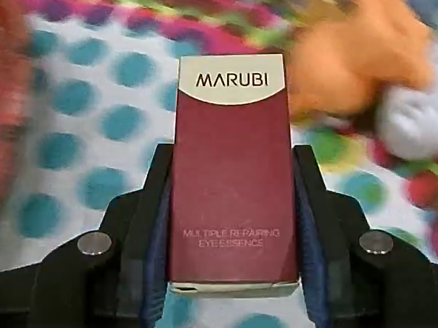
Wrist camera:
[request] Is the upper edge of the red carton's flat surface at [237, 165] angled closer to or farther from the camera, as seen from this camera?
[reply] Farther
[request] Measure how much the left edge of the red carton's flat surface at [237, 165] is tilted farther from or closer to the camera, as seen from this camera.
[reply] 1 degree farther
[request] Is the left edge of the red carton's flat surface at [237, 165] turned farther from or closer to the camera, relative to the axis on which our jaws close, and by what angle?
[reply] 2 degrees farther
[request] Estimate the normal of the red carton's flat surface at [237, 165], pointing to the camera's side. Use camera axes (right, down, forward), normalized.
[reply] x=-0.06, y=-0.37, z=-0.93
